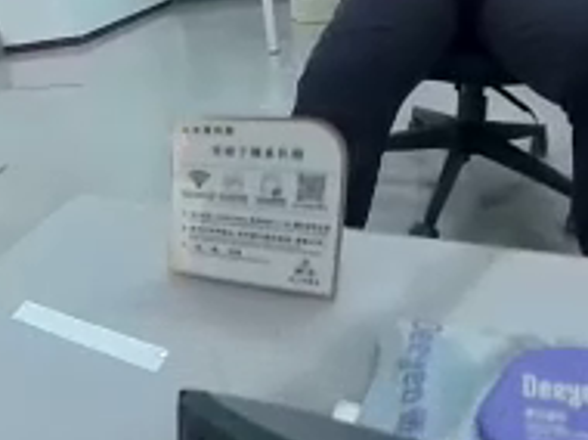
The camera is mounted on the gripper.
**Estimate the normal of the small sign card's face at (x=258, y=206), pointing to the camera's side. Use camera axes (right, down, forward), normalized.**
[-0.14, 0.19, -0.97]

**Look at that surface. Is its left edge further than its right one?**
yes

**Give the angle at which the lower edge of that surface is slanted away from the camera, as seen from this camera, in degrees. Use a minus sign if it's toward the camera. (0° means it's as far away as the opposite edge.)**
10

